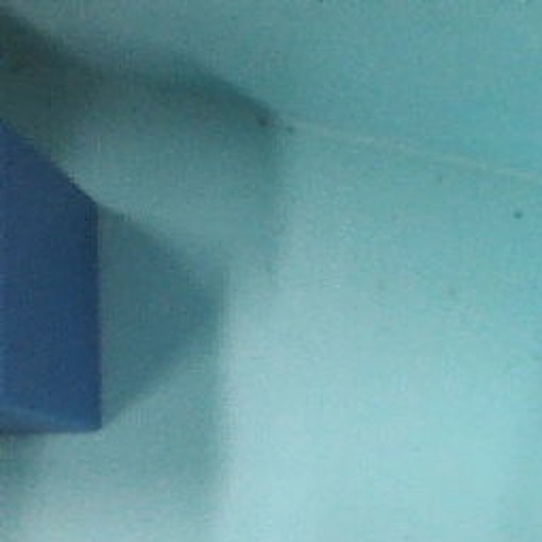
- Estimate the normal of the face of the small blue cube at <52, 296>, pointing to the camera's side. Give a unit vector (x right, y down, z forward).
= [0.99, 0.00, -0.11]
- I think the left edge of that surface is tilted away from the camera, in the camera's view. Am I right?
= no
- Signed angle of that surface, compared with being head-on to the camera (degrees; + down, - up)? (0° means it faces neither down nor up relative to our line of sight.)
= -4
